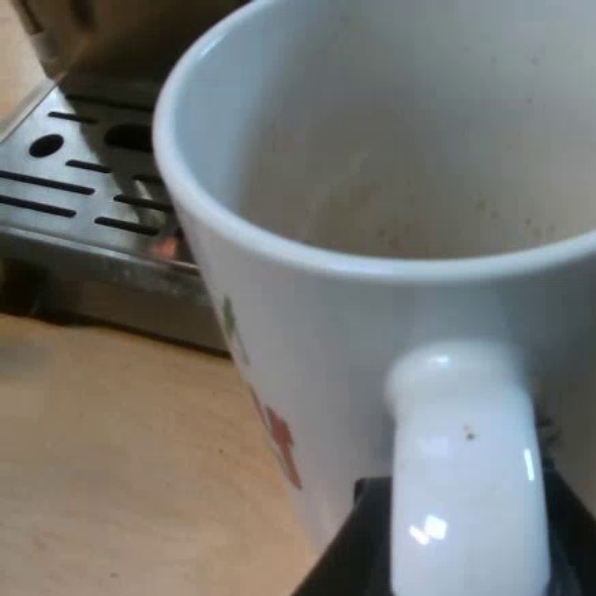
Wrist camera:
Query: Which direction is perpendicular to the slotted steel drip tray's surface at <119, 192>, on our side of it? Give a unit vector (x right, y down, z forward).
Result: [-0.25, -0.65, -0.72]
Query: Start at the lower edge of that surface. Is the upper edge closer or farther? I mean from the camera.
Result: farther
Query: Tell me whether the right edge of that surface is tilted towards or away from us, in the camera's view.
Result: towards
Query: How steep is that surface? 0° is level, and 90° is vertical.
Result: 1°
